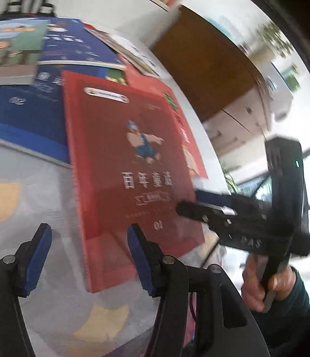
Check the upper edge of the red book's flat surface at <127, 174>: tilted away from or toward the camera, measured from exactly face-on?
Away

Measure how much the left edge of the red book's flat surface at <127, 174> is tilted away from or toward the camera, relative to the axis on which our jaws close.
22° toward

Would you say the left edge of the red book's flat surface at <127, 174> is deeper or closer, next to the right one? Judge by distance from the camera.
Closer

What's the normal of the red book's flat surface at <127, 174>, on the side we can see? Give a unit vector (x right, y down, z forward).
(0.70, -0.26, -0.67)

